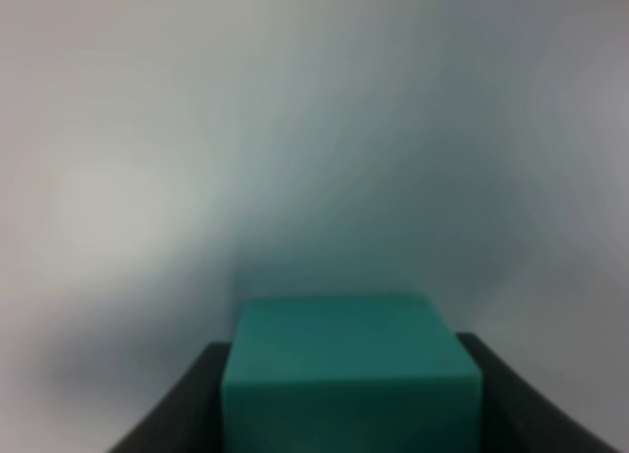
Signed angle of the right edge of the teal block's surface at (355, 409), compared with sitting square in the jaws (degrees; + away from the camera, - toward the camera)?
1
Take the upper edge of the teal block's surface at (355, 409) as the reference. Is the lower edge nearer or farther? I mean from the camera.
farther
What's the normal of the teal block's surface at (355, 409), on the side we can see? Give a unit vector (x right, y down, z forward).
[0.05, 0.18, -0.98]
